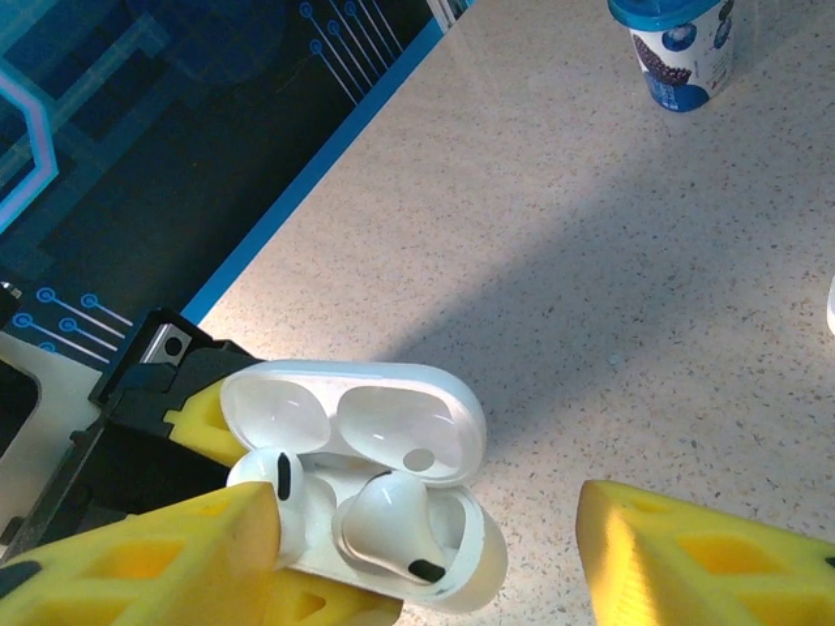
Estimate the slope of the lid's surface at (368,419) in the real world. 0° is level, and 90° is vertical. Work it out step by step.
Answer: Normal (right, down, forward): x=-0.40, y=0.33, z=-0.85
Up: x=-0.48, y=-0.52, z=-0.71
Result: 51°
